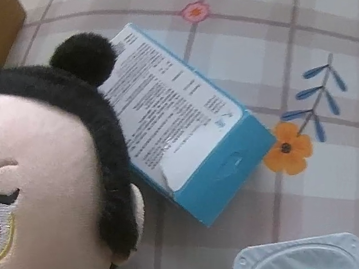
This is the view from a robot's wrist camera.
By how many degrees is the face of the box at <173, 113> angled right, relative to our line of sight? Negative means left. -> -6
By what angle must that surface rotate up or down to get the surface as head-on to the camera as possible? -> Turn it 23 degrees down
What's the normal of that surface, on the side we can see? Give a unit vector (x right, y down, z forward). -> x=-0.09, y=-0.34, z=-0.94
